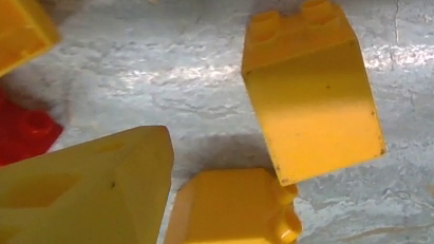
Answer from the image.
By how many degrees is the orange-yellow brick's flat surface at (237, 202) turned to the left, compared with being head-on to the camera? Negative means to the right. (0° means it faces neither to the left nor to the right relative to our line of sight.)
7
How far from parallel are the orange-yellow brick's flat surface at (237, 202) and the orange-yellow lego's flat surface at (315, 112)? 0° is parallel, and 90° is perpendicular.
89 deg
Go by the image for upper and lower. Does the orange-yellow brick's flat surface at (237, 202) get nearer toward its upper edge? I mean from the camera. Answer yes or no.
No
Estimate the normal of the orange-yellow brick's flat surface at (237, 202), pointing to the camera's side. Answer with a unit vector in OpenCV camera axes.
(-0.09, -0.83, -0.55)
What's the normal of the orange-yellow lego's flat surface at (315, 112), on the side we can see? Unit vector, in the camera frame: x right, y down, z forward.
(-0.13, 0.54, -0.83)
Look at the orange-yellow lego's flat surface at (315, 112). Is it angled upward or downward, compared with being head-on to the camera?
Down
